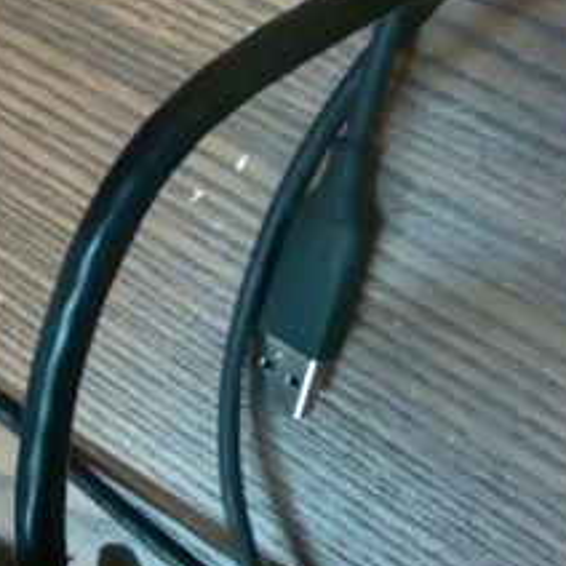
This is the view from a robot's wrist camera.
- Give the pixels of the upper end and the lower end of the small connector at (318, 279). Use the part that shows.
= (361, 144) and (276, 411)
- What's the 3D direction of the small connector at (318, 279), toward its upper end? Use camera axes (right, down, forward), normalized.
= x=0.28, y=-0.92, z=-0.28
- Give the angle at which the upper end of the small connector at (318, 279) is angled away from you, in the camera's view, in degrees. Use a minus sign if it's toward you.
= -16
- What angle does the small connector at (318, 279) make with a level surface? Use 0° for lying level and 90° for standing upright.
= 1 degree
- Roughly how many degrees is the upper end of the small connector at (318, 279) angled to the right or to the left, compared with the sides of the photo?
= 18 degrees to the right
